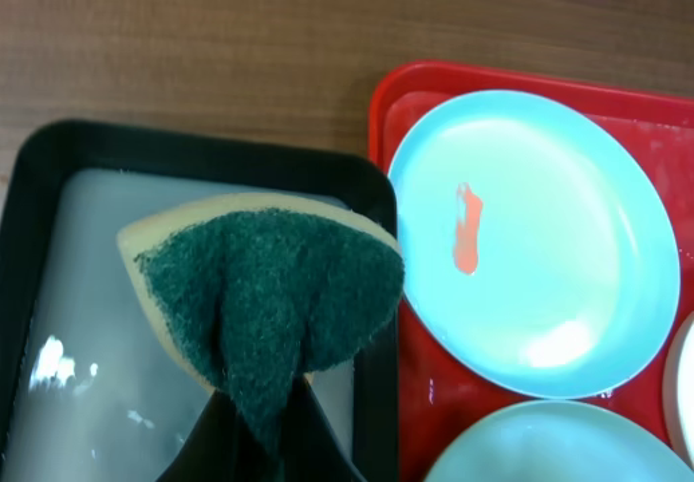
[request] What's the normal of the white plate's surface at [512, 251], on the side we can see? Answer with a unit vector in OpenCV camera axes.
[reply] x=0.29, y=-0.26, z=-0.92
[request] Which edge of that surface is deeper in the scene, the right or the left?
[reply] The right edge.
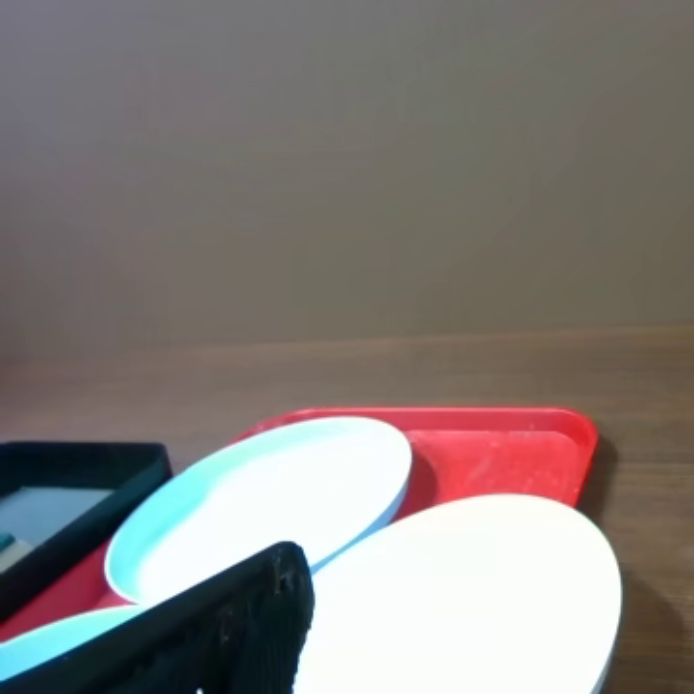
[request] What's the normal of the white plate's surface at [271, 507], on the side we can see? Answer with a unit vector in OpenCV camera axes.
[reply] x=-0.28, y=-0.89, z=-0.36
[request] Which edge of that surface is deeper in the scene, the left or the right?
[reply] The left edge.
